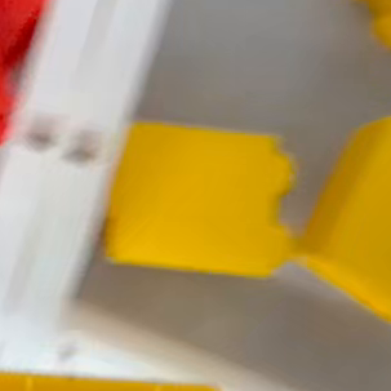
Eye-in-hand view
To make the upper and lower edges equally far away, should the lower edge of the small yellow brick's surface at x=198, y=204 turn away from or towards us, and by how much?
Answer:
Turn it away from us by 1°
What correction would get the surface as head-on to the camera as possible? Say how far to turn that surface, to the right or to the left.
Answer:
Turn it to the left by 10°
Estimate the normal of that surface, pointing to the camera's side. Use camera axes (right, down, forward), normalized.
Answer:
x=0.17, y=-0.02, z=-0.99
